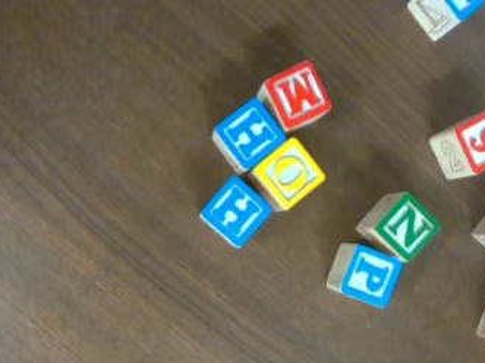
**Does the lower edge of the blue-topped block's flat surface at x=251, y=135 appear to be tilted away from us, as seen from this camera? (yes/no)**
no

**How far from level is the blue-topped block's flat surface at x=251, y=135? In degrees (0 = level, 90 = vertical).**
0 deg

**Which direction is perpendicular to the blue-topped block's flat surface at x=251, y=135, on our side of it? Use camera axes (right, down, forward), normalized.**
x=0.10, y=-0.10, z=-0.99

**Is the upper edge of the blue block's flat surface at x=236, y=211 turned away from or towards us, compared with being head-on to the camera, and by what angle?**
away by 1 deg

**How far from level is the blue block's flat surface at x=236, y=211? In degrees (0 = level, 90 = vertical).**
1 deg

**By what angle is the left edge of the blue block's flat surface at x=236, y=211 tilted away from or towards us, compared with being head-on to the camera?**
towards by 6 deg

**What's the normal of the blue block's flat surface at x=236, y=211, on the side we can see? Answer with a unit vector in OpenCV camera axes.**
x=0.11, y=-0.09, z=-0.99

